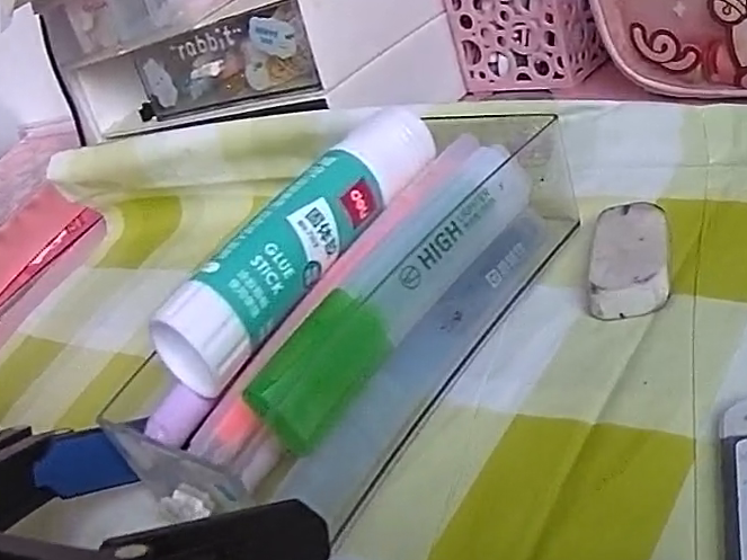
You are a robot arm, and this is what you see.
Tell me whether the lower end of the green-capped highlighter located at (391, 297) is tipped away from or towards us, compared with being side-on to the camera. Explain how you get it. Ends: lower (268, 431); upper (525, 172)
Axis, upper to lower (right, down, forward): (-0.64, 0.58, -0.50)
Result: Towards
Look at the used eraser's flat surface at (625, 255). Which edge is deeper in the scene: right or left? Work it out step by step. Normal (right, down, forward): (-0.40, -0.79, -0.46)
Result: Left
